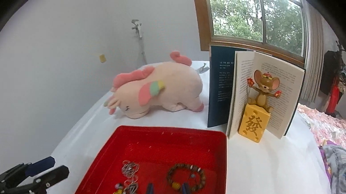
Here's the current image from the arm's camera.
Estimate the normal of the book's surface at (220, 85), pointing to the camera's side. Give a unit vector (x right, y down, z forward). x=0.19, y=0.41, z=-0.89
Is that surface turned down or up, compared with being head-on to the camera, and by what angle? 23° down.
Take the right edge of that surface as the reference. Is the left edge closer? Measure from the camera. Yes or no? Yes.
